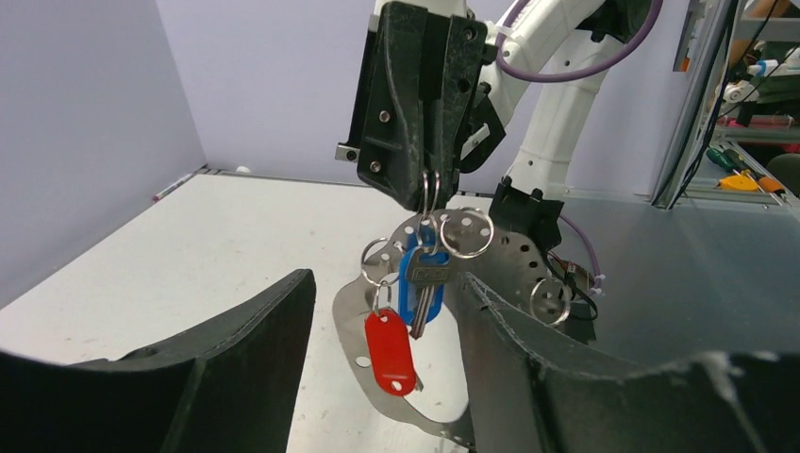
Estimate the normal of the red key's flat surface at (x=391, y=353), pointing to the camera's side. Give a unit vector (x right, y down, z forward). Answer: [-0.23, 0.37, -0.90]
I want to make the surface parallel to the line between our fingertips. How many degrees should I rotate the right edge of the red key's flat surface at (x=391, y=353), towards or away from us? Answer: turn it 13° away from us
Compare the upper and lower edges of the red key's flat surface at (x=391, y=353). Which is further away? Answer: lower
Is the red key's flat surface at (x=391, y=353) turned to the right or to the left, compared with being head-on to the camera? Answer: left
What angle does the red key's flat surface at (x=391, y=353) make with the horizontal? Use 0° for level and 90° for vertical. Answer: 79°
